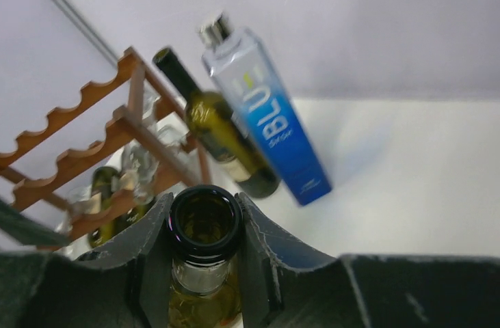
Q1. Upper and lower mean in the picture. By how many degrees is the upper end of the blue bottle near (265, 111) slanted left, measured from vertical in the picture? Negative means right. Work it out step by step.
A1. Ends: upper (212, 19); lower (316, 199)
Result: 30

